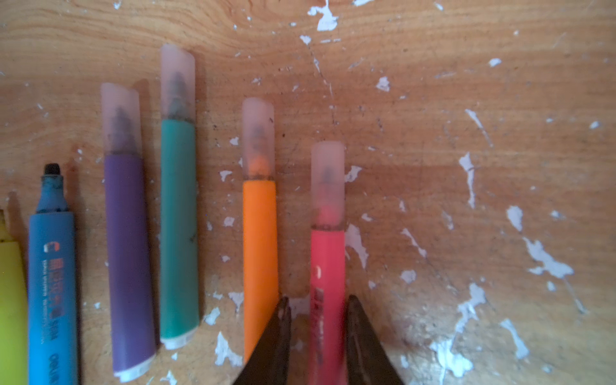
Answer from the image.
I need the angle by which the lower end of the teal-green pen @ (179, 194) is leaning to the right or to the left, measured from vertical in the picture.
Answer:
0°.
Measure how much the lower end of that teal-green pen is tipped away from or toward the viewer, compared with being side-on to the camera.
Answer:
Toward the viewer by 7°.
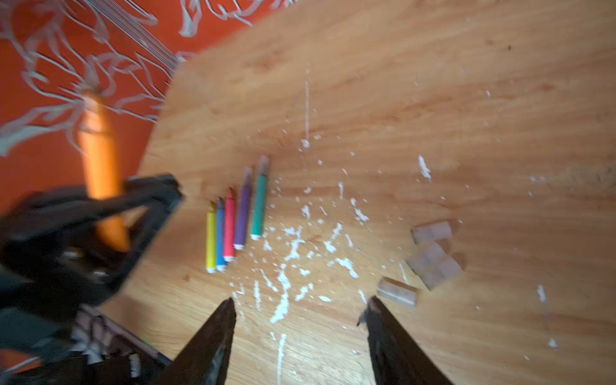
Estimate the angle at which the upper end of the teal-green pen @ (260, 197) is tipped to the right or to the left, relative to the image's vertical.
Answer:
To the right by 6°.
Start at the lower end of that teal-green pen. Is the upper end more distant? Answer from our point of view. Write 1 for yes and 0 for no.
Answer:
1
